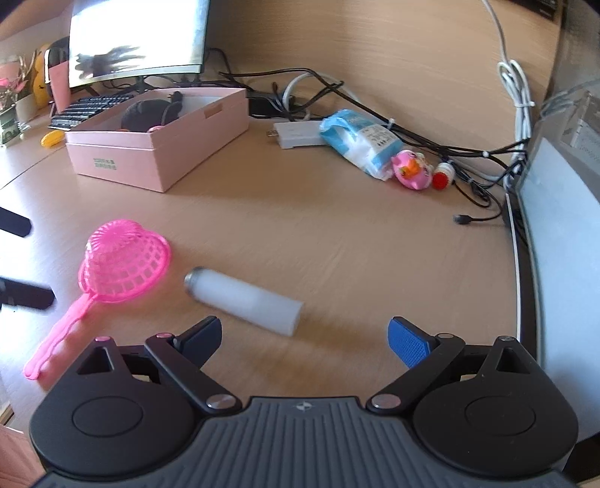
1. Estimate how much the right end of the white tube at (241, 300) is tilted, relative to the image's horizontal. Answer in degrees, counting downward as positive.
22
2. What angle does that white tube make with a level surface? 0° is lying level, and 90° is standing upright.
1 degree
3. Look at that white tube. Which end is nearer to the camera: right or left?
right
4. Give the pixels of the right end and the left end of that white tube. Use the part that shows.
(298, 322) and (185, 276)
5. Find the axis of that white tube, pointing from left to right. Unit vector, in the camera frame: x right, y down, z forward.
[0.93, 0.29, -0.23]
